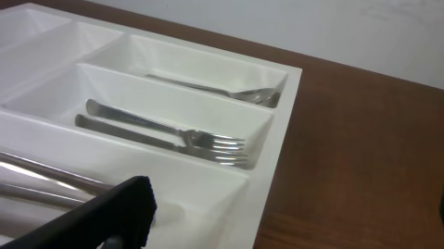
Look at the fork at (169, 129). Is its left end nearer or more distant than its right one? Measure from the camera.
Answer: More distant
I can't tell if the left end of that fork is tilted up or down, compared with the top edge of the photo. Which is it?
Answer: Up
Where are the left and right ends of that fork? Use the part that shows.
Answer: (84, 105) and (242, 150)
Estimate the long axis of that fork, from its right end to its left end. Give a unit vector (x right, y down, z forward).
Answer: [-0.92, -0.27, 0.27]
